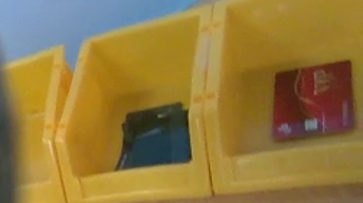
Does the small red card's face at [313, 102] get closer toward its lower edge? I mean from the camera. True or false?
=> True.
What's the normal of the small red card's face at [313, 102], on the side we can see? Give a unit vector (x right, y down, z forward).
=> (-0.24, -0.72, -0.65)
